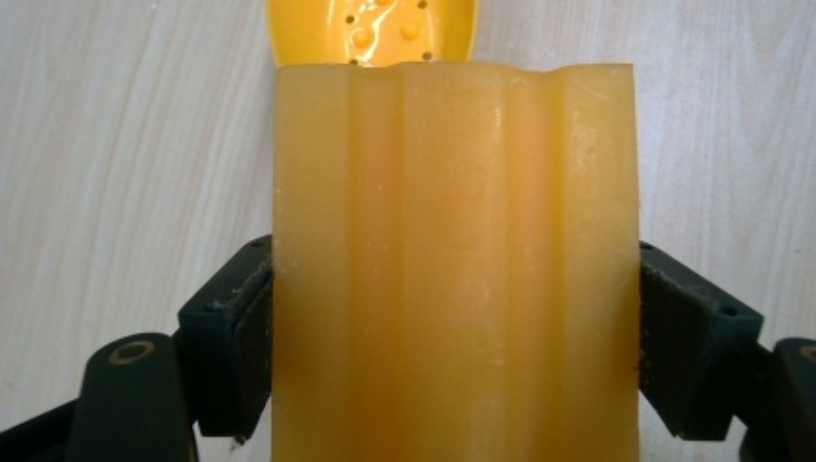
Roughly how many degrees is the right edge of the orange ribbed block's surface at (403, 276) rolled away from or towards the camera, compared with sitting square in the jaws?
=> 8° towards the camera.
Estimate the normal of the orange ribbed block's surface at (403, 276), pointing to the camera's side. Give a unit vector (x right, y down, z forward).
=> (-0.14, 0.00, -0.99)
